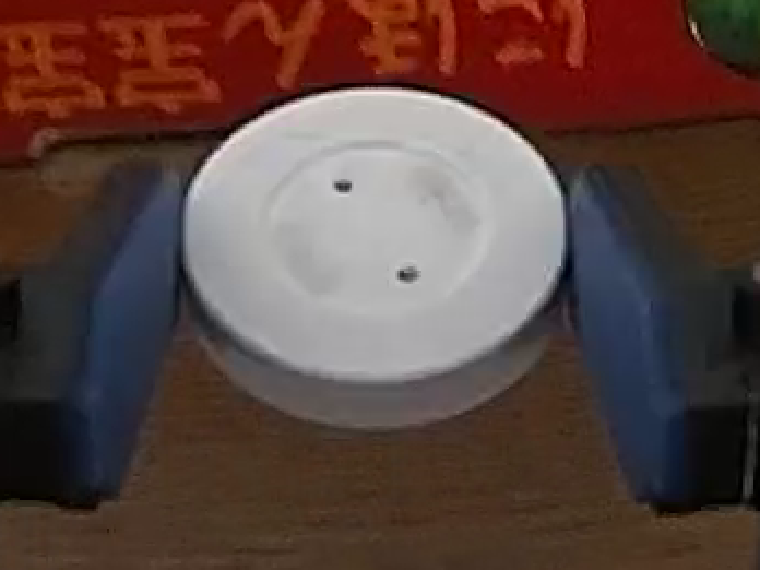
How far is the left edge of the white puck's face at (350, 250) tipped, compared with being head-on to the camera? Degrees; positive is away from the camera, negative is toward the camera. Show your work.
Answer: Normal (right, down, forward): (-0.04, -0.65, -0.76)
Result: 4
